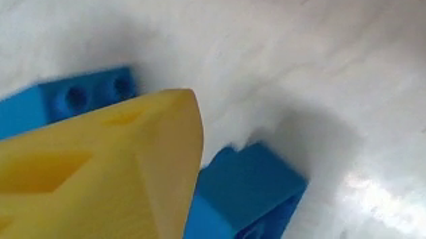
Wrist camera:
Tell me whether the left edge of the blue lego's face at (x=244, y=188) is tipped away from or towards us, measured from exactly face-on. towards
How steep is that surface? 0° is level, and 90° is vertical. 89 deg
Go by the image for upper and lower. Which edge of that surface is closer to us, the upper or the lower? lower
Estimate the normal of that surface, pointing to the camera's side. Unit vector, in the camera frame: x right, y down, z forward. x=0.43, y=-0.68, z=-0.60
